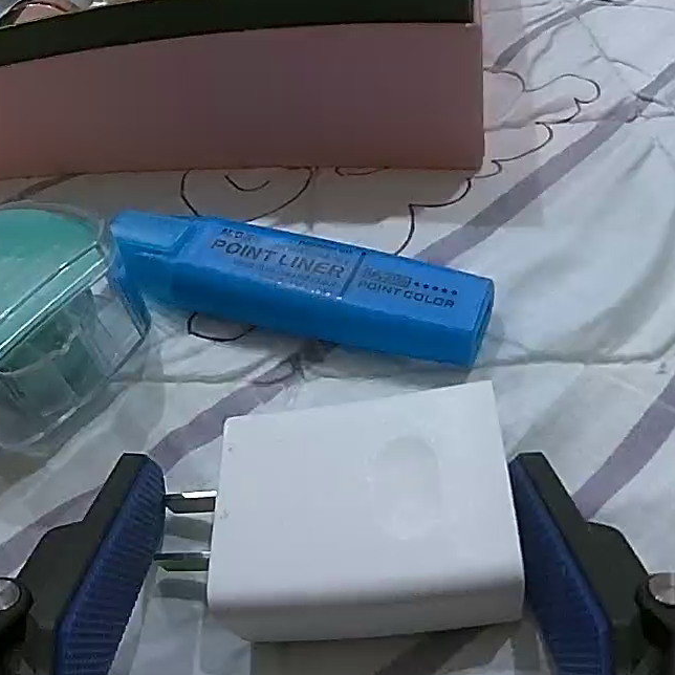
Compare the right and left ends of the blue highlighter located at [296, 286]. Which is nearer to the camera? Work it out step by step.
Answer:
Ends: right [487, 329]; left [106, 243]
Axis, left to right (right, down, forward): (0.92, 0.23, -0.32)
Result: The right end.
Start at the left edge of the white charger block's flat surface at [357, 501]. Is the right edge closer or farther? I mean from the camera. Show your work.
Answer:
Normal (right, down, forward): (-0.17, -0.64, -0.75)
Result: Closer.
